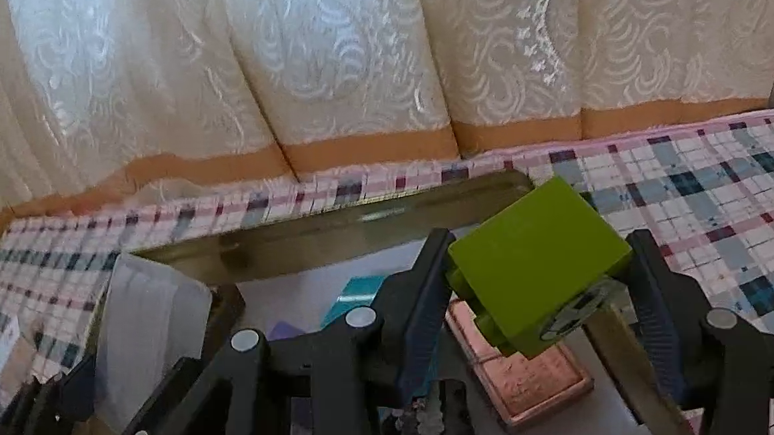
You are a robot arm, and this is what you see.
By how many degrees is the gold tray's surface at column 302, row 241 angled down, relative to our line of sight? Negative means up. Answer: 33
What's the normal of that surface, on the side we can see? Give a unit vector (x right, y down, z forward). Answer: [0.03, 0.48, -0.88]
